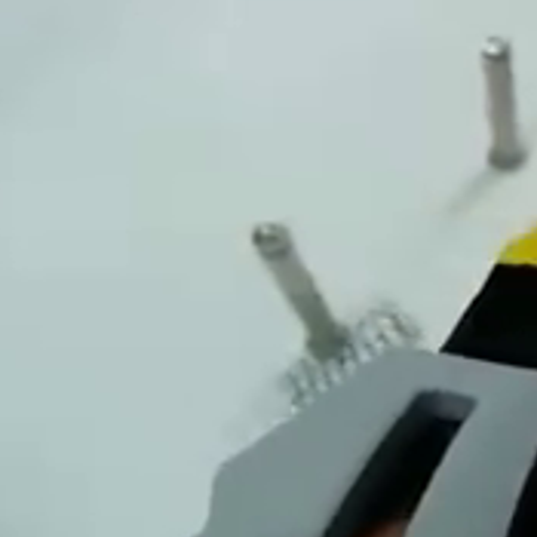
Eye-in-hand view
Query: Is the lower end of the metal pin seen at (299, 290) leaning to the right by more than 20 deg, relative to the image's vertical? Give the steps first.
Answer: Ends: lower (338, 355); upper (264, 223)
Result: Yes
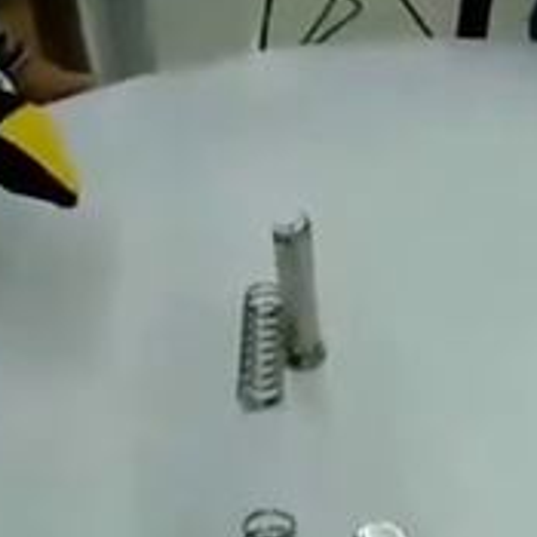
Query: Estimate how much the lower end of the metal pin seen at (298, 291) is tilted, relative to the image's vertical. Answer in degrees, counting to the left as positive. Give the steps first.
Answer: Ends: lower (309, 367); upper (288, 215)
Result: -8
